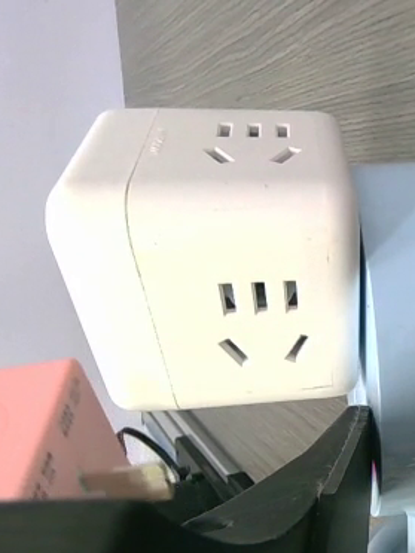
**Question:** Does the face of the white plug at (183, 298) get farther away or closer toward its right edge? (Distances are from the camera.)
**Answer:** closer

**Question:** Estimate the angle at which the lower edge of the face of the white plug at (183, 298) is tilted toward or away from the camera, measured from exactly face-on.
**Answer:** 33 degrees away

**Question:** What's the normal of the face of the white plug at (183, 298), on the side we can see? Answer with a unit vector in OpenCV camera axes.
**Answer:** (-0.13, 0.51, -0.85)

